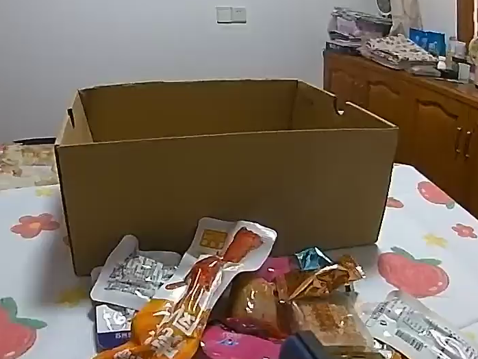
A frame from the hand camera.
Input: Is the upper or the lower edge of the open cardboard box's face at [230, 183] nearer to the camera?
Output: upper
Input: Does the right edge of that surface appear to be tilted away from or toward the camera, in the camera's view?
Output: away
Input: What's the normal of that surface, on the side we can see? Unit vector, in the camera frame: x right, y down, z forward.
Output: [0.27, 0.43, -0.86]
